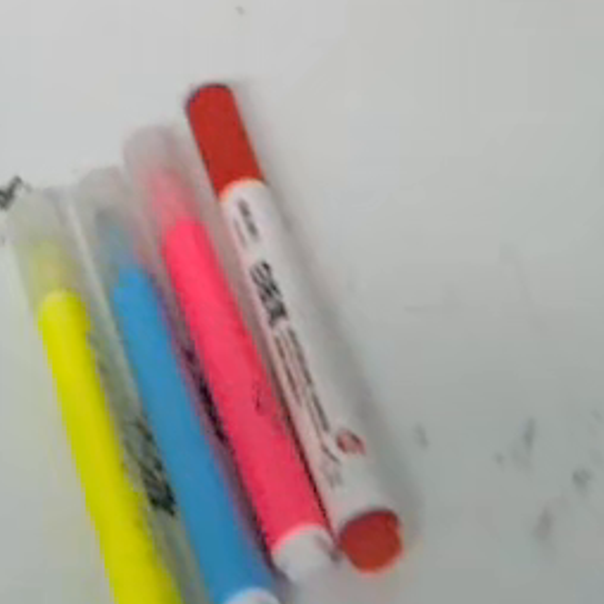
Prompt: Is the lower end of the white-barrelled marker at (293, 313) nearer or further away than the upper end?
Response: Nearer.

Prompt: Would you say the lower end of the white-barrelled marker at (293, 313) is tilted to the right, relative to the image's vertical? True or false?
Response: True.

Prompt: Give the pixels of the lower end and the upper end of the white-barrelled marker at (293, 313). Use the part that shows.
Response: (391, 567) and (204, 83)

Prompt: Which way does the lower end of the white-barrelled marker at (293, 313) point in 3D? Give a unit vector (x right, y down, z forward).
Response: (0.31, 0.75, -0.59)

